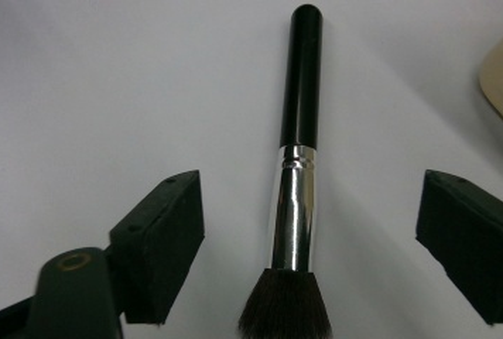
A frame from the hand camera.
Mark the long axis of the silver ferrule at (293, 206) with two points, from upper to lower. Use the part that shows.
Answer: (297, 145) and (289, 270)
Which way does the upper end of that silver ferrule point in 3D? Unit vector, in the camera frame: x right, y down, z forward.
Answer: (0.11, -0.93, 0.34)
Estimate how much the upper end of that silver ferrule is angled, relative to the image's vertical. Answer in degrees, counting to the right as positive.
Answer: 4
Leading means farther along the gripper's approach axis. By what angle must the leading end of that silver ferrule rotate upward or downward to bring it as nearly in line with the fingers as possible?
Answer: turn it 52 deg downward
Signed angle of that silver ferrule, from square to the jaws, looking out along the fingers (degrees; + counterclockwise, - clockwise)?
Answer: -5
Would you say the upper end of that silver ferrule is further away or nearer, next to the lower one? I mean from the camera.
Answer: further away
